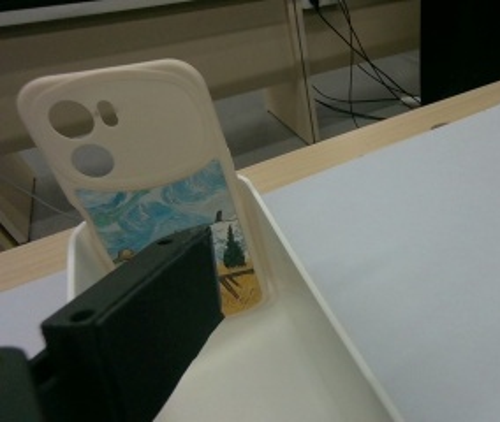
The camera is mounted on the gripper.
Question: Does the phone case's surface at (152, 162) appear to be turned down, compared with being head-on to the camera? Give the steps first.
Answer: Normal (right, down, forward): [0.09, 0.45, -0.89]
Result: Yes

